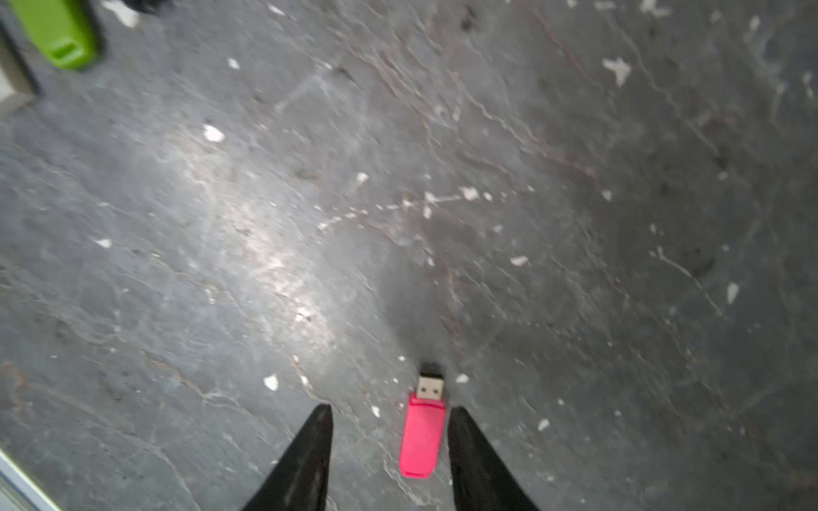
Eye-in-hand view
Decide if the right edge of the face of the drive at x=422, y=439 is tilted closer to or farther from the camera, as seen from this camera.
Farther from the camera.

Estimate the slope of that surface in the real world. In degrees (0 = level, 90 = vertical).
2 degrees.

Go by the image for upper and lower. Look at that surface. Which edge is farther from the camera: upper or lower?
The lower edge.

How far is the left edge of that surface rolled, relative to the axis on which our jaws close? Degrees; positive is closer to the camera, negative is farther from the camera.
2

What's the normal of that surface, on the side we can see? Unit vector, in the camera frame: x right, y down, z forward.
[0.08, 0.23, -0.97]

